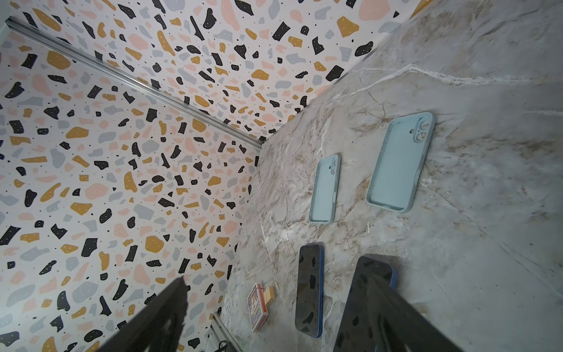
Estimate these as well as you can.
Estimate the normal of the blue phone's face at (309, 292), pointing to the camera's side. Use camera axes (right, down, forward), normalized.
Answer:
x=-0.84, y=-0.33, z=-0.44
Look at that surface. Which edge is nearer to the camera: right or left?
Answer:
the right edge
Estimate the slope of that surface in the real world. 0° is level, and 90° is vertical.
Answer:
1 deg
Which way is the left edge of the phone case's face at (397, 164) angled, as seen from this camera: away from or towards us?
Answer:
away from us
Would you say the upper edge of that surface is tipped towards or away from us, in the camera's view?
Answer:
away from us
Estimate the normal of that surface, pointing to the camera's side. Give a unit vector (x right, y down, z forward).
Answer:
x=-0.84, y=-0.34, z=-0.41
